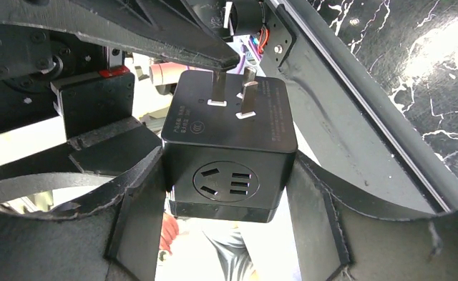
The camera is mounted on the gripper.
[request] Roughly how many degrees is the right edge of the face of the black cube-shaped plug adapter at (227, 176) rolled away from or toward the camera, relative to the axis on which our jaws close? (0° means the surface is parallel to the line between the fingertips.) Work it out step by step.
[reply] Normal (right, down, forward): [-0.05, 0.62, -0.78]
Line between the fingertips: [1.00, -0.01, -0.01]
Result: 2 degrees toward the camera
